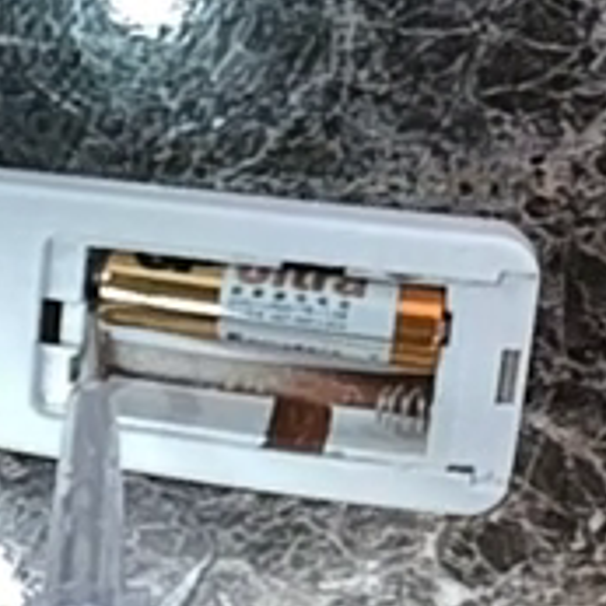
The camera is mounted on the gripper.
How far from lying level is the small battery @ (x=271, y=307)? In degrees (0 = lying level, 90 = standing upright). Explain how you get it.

Ends: left (x=94, y=284); right (x=447, y=328)
Axis, right to left (right, down, forward): (-0.99, -0.12, 0.08)
Up: (-0.24, -0.04, -0.97)
Result: 9°

